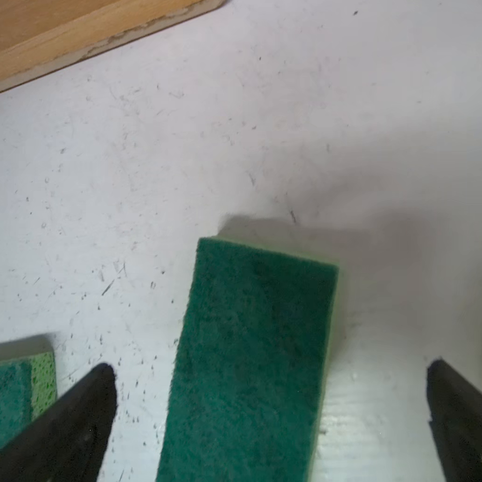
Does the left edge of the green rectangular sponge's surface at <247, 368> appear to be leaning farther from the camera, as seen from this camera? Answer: yes
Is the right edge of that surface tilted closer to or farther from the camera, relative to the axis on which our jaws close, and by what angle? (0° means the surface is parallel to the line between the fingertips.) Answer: closer by 17 degrees
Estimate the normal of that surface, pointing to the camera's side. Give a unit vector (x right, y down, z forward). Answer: (-0.37, -0.03, -0.93)
